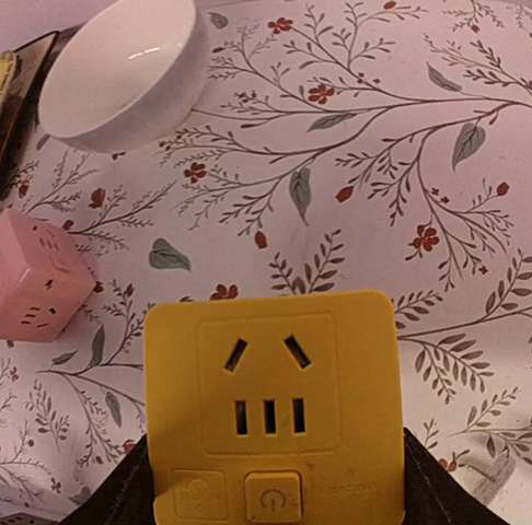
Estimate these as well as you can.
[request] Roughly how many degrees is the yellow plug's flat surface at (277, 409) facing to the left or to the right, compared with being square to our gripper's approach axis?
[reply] left by 6°
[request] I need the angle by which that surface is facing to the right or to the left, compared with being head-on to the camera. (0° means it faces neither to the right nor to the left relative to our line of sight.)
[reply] left by 4°
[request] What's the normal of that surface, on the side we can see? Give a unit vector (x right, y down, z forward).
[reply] [-0.11, -0.26, -0.96]
